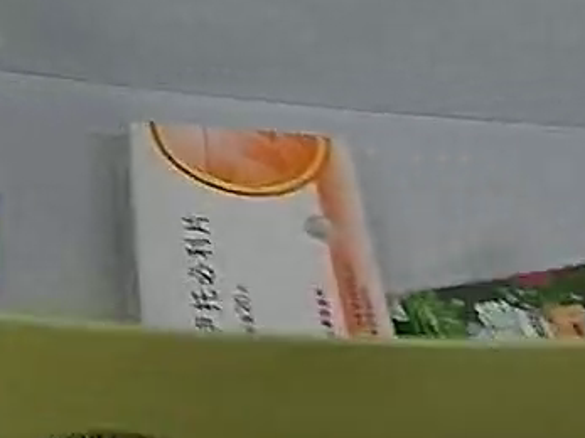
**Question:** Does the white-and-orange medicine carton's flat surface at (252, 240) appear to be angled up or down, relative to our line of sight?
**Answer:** Up

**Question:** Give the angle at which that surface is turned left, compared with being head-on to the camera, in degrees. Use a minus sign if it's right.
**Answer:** -16

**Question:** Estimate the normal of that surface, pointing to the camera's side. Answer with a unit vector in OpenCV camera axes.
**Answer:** (0.24, -0.62, -0.75)

